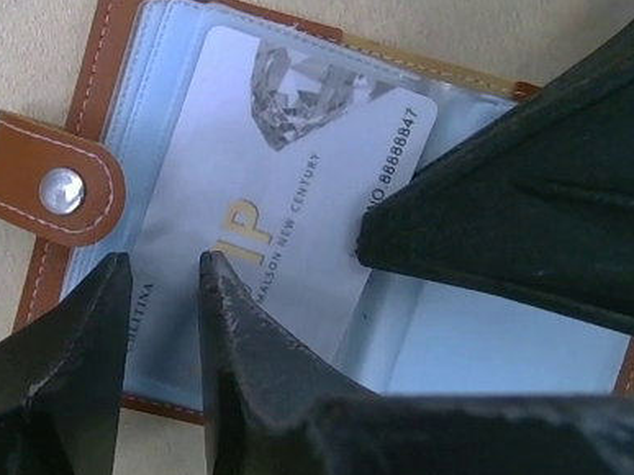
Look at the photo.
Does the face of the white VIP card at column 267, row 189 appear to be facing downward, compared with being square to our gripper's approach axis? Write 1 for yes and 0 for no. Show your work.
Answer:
Normal (right, down, forward): [0.19, 0.18, -0.97]
Fingers: [-0.12, -0.81, 0.57]
Result: 0
